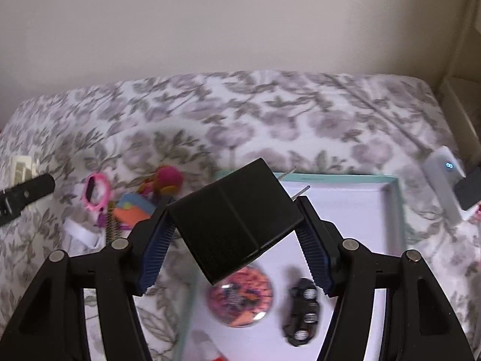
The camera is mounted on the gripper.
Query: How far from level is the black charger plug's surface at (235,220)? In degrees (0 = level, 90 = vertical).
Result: 12 deg.
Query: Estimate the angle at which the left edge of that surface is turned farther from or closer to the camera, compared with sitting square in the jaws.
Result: Farther from the camera by 1 deg.
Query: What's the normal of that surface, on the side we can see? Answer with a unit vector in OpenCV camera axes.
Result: (0.01, -0.30, -0.95)
